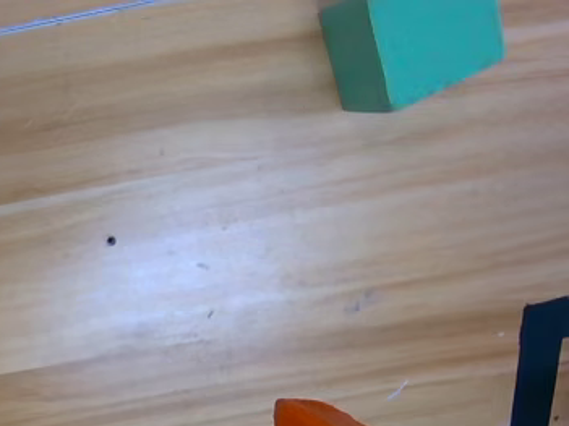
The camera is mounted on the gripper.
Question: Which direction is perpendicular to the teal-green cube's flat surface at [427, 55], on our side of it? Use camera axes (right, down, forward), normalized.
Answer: (0.32, 0.15, -0.94)

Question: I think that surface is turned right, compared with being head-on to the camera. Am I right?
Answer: Yes.

